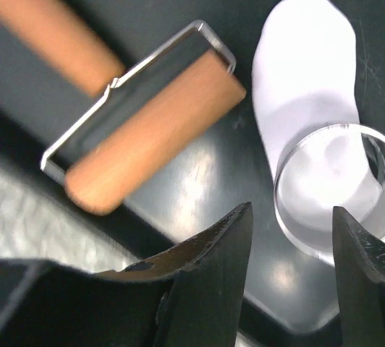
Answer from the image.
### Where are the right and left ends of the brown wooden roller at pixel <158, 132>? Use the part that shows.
<229, 69> and <78, 205>

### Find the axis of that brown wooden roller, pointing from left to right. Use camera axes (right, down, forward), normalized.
[0.70, -0.66, -0.29]

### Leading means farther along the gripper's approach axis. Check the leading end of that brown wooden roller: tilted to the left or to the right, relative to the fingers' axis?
right

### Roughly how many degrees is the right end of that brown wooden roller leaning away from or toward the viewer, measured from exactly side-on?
toward by 17 degrees

